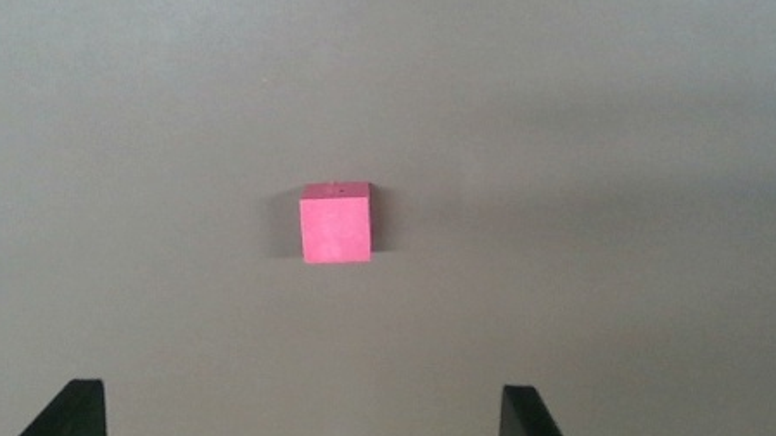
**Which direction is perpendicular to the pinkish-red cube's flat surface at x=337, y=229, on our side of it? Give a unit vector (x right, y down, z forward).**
(-0.01, 0.28, -0.96)

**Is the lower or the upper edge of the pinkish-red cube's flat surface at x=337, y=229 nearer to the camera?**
the upper edge

